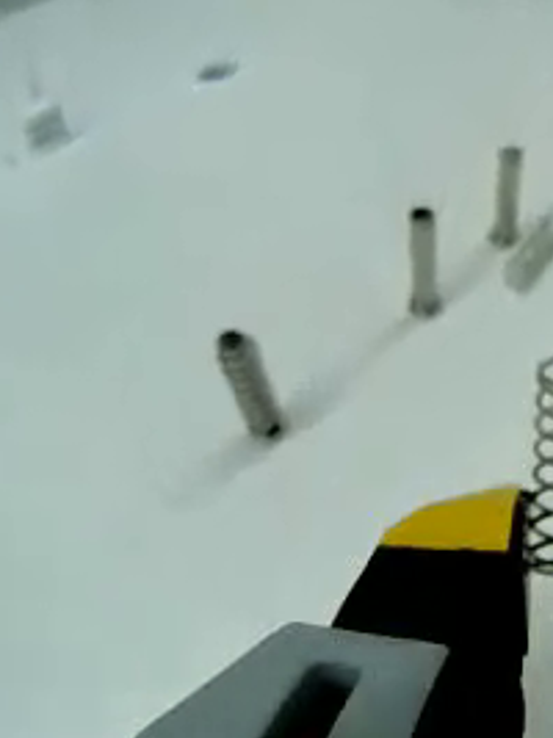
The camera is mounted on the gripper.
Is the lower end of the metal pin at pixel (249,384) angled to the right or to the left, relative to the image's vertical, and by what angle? To the right by 22°
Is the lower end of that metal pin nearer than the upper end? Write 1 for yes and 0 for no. 0
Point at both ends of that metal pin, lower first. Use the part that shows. (272,437) and (228,330)
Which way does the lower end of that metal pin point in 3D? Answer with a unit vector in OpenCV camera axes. x=0.21, y=0.63, z=0.75
